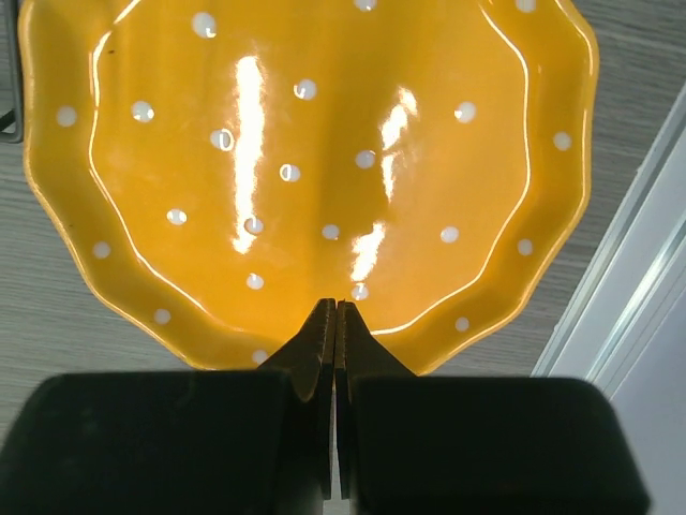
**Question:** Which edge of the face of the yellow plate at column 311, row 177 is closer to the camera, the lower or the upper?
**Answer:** upper

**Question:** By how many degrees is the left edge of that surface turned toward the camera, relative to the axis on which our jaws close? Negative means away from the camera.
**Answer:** 1

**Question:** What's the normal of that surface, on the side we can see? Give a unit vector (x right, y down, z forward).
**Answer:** x=0.01, y=0.47, z=-0.88

